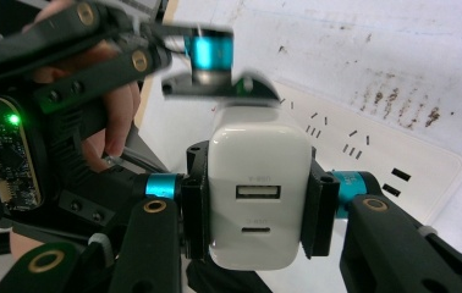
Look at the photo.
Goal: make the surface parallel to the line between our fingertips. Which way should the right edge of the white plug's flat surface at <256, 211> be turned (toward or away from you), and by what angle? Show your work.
Normal (right, down, forward): x=0.01, y=0.29, z=-0.96
Line between the fingertips: x=1.00, y=0.01, z=0.05
Result: Turn it away from me by 2 deg
